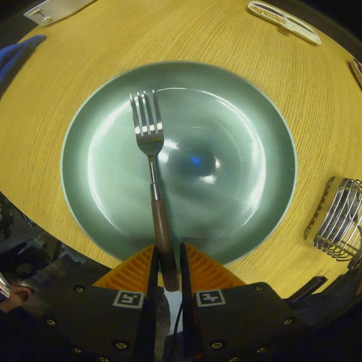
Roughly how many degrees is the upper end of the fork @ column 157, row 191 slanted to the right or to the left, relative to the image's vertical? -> 8° to the left
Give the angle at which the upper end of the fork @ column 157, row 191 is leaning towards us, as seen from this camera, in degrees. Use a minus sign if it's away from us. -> -1
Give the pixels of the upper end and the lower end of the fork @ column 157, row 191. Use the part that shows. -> column 144, row 91 and column 173, row 291
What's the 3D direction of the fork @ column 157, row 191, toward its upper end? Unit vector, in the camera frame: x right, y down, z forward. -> [-0.13, -0.99, 0.07]
